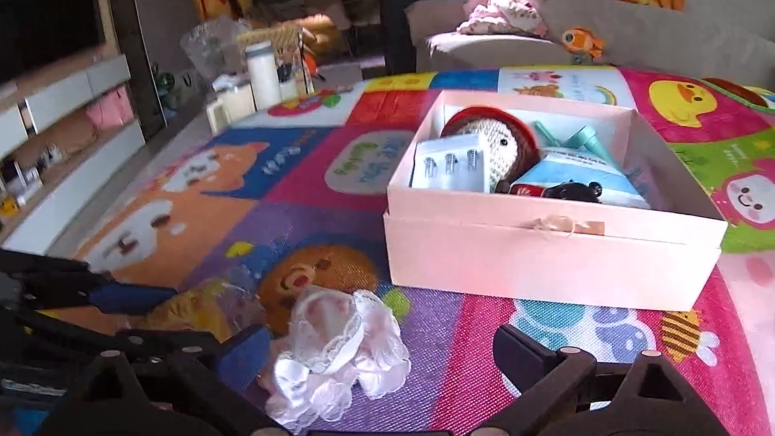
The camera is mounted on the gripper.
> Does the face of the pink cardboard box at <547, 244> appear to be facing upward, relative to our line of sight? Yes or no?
No
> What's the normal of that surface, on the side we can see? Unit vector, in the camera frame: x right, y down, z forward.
(-0.27, 0.51, -0.82)
